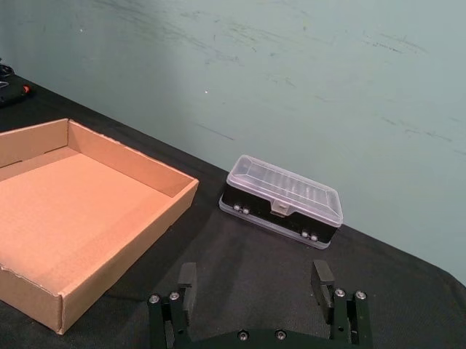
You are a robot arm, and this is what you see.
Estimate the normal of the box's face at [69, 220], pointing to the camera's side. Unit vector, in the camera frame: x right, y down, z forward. x=0.31, y=-0.84, z=-0.44
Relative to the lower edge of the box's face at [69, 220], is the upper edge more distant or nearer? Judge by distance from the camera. More distant
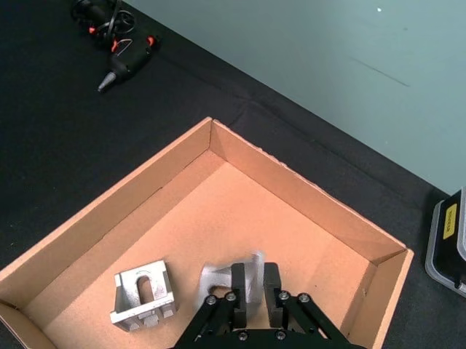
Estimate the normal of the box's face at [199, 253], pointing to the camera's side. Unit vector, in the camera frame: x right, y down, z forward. x=0.16, y=-0.58, z=-0.80
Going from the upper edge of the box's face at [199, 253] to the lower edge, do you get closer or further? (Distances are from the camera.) Closer
